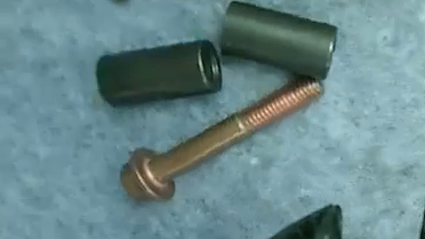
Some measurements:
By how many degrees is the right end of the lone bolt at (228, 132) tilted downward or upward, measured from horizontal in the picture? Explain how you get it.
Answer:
Ends: right (320, 81); left (124, 189)
Result: upward by 29 degrees
